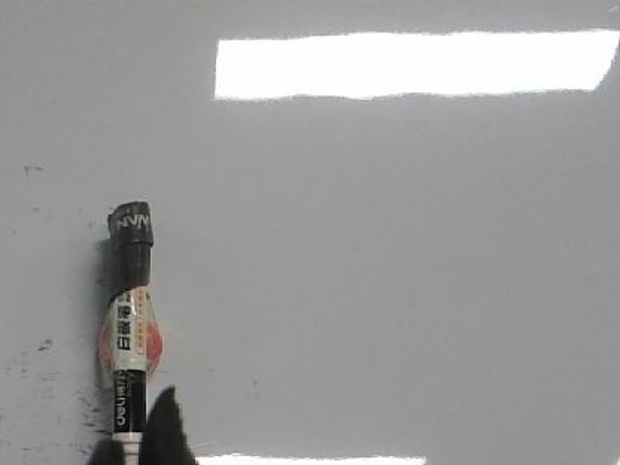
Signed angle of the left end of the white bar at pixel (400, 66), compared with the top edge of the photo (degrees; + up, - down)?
-1
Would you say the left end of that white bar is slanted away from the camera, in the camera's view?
No
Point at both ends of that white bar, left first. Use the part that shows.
(215, 70) and (616, 62)
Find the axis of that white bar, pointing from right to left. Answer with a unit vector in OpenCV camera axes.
(-0.97, 0.01, -0.24)
